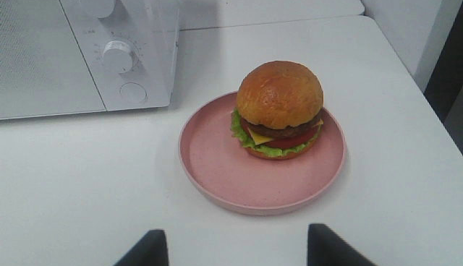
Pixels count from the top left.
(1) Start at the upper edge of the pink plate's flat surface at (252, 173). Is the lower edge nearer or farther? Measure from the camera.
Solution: Nearer
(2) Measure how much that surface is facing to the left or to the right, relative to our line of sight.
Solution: 1 degree left
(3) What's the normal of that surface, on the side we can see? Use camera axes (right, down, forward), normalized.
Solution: x=-0.06, y=-0.70, z=-0.71
